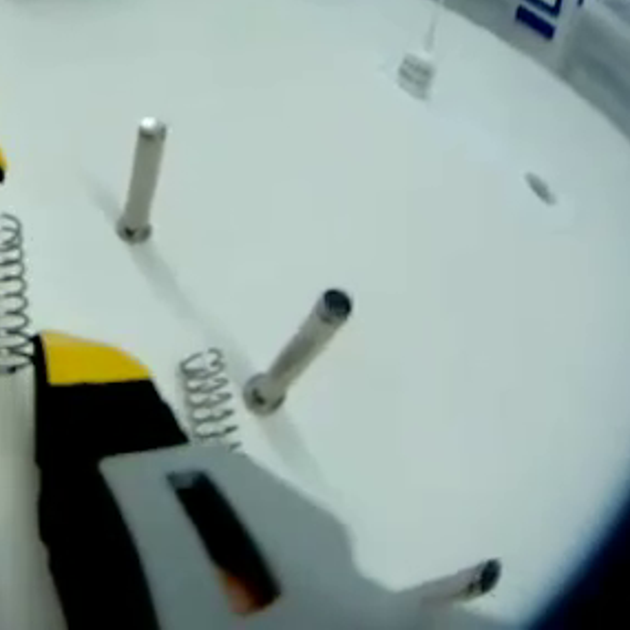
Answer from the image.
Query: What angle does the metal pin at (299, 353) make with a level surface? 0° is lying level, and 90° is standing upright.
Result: 89°
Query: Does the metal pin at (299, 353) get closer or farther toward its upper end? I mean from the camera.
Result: closer
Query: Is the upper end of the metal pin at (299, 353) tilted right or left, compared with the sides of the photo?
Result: right
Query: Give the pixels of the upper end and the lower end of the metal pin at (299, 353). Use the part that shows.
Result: (343, 293) and (250, 409)
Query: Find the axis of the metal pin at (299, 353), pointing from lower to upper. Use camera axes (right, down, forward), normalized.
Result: x=0.41, y=-0.57, z=-0.71
